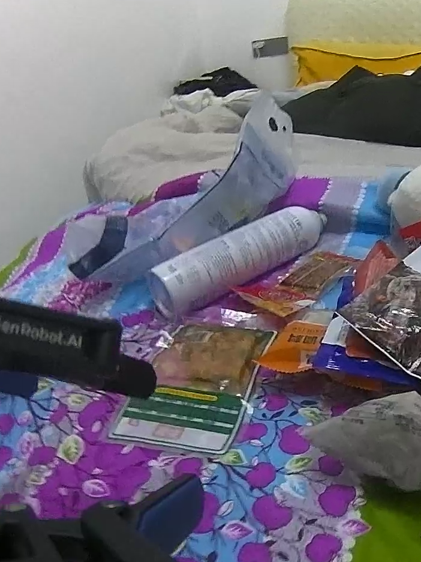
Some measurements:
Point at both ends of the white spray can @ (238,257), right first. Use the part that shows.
(323,215) and (155,302)

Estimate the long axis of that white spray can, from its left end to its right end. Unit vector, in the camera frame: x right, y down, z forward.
(0.80, -0.43, 0.43)

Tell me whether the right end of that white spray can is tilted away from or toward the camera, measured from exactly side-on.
Away.

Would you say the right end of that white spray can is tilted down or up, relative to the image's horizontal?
Up.

